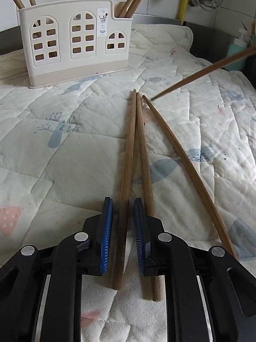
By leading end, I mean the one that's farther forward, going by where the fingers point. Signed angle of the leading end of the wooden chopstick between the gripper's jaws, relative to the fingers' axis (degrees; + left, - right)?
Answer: -6
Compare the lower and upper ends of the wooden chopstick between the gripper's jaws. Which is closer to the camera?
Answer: Lower
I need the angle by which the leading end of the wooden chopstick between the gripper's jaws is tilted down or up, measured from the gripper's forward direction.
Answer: Up by 35 deg
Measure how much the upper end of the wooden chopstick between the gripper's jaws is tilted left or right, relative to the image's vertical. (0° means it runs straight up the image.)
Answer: Right by 5 deg
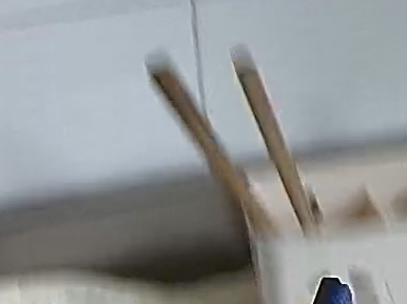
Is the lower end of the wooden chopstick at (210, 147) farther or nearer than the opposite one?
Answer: Farther
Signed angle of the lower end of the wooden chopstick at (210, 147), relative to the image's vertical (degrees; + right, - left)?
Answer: 33
